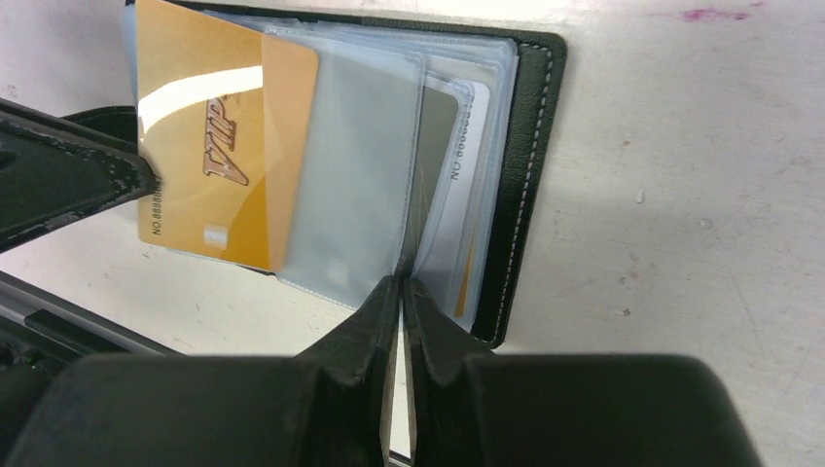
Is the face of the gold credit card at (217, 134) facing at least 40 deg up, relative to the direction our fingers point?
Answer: No
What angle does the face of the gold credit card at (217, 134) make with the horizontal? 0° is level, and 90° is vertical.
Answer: 22 deg
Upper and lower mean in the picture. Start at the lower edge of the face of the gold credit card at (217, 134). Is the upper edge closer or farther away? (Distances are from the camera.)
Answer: Closer
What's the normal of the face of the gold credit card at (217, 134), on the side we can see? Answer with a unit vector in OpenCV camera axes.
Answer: [-0.02, 0.47, -0.88]
